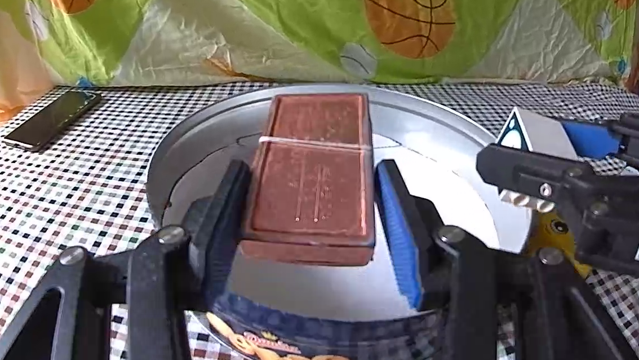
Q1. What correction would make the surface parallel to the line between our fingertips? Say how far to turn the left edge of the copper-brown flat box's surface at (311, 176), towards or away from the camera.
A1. Turn it 3 deg towards the camera.

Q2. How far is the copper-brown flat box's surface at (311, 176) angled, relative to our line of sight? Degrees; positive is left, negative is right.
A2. 3

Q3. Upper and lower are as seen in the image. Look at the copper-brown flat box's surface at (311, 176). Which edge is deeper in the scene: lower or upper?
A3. The upper edge.

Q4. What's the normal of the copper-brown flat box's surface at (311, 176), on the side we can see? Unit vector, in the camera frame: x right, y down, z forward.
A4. (-0.03, -0.61, -0.80)

